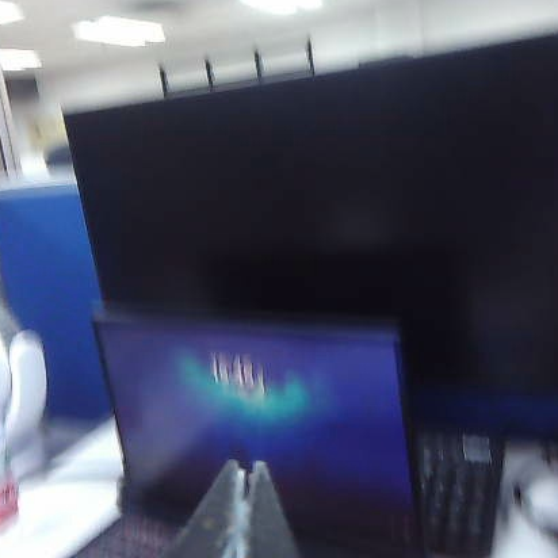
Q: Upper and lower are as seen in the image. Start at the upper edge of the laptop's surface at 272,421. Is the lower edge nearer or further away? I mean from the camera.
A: further away
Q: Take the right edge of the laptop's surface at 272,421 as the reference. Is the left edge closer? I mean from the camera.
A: no
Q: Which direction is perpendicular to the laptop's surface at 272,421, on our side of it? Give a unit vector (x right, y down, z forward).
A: x=-0.49, y=0.34, z=-0.80
